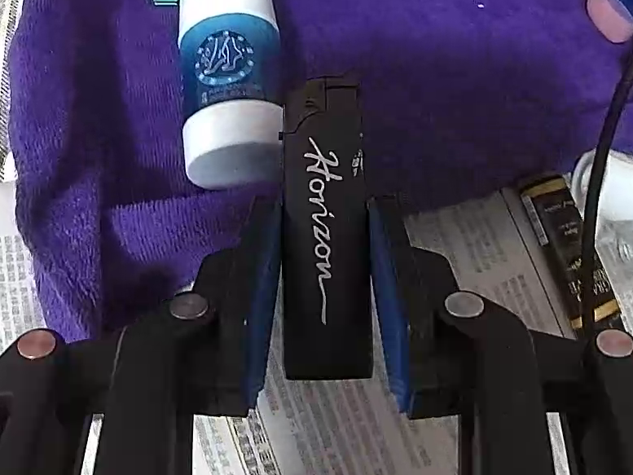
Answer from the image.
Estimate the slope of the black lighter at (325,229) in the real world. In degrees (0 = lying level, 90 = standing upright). 5°
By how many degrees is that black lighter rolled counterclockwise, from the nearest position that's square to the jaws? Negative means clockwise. 2
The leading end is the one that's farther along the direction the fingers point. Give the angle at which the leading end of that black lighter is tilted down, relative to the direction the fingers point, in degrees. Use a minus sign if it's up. -46
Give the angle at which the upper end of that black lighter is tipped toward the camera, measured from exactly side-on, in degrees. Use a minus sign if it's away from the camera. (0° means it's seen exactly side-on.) -13
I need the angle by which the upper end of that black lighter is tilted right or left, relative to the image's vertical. left by 2°
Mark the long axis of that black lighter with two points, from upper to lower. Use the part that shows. (321,78) and (330,379)
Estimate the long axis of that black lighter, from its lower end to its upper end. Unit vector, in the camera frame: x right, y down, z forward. (-0.02, -0.98, 0.19)
